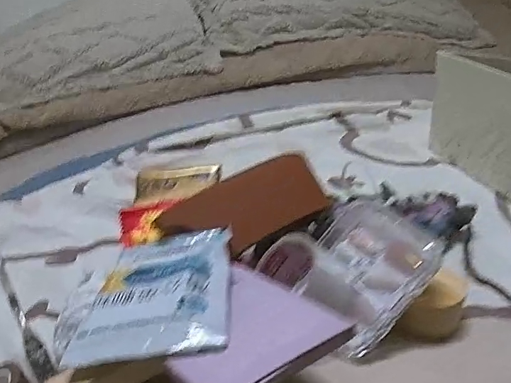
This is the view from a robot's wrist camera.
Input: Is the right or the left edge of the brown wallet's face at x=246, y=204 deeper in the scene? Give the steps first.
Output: Normal (right, down, forward): [0.20, -0.58, -0.79]
Result: the right edge
